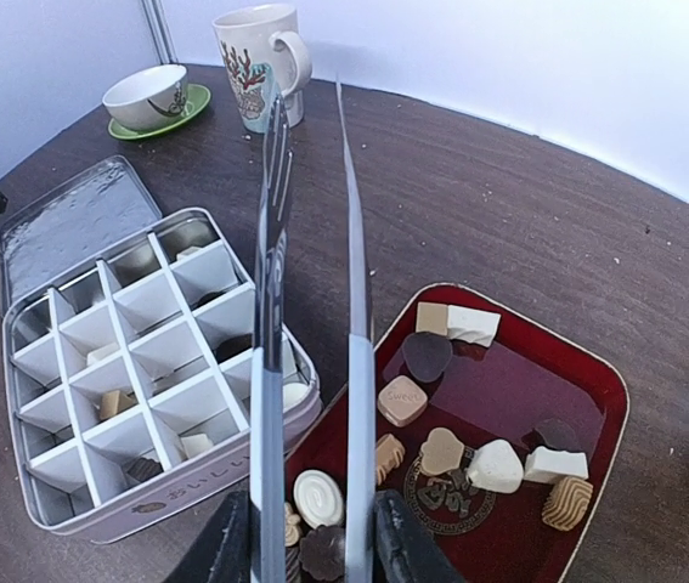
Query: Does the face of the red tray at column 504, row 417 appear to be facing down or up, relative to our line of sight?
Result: up
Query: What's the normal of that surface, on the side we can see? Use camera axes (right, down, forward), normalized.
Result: (-0.03, -0.61, -0.79)
